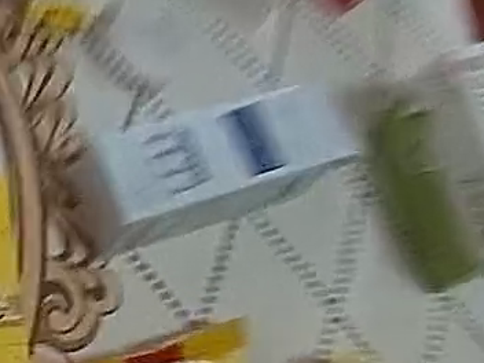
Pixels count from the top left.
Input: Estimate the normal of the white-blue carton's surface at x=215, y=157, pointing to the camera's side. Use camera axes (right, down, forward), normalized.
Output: (0.45, -0.38, -0.80)
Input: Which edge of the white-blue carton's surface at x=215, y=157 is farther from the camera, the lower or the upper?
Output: upper
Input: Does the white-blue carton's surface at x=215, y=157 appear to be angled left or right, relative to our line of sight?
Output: right
